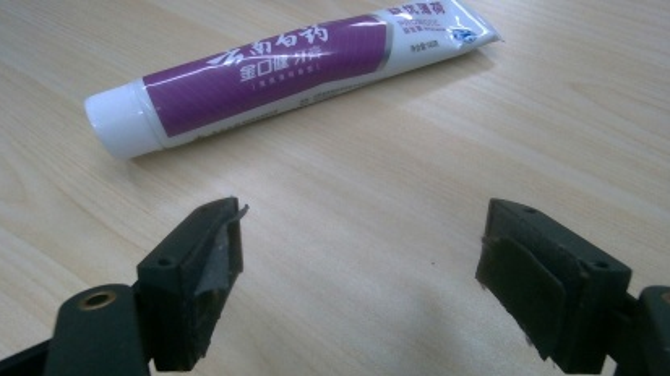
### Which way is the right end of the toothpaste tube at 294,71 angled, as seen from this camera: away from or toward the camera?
away

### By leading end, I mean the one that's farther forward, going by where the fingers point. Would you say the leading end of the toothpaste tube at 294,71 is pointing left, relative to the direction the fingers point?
no

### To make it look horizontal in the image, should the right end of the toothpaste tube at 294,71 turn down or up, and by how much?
turn it 17° down

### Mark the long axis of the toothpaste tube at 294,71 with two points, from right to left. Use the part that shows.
496,11 and 95,131

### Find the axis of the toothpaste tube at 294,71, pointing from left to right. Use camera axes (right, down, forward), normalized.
(0.89, -0.36, 0.29)

